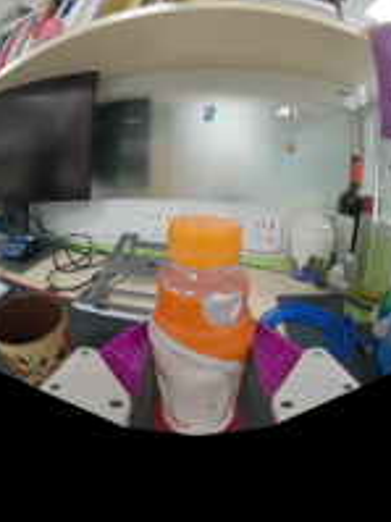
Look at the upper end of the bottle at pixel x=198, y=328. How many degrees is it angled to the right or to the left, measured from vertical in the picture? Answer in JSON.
{"direction": "right", "degrees": 3}

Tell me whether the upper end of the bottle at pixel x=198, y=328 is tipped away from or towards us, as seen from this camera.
towards

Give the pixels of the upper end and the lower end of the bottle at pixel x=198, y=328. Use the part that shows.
x=203, y=216 and x=193, y=433

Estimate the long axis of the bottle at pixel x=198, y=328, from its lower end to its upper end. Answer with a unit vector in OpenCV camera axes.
x=0.04, y=-0.96, z=-0.26

